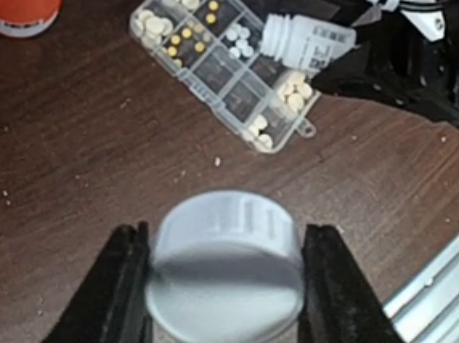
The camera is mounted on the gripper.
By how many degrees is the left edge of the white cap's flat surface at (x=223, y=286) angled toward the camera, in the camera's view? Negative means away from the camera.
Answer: -3
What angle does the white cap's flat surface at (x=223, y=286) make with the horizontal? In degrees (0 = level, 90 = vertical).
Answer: 37 degrees
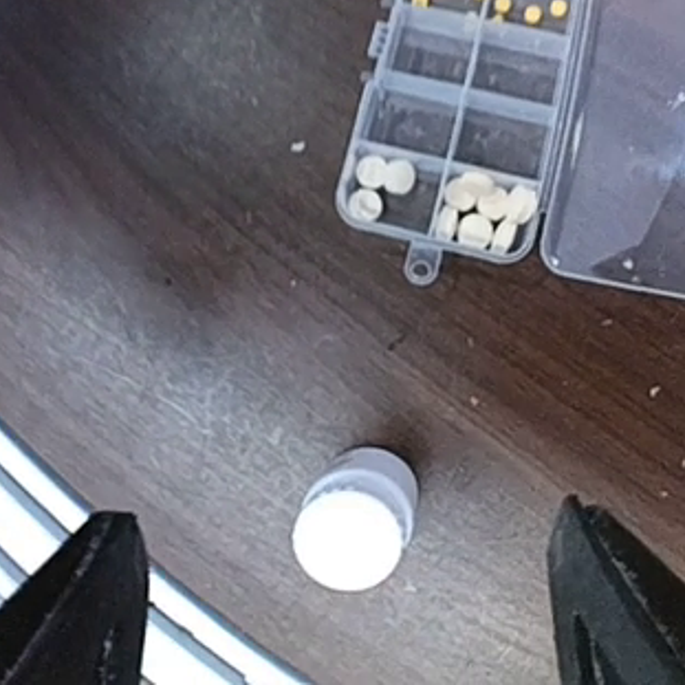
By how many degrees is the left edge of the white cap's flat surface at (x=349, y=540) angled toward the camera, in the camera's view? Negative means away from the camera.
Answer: -7
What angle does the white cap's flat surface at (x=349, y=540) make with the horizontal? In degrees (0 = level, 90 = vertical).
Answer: 2 degrees
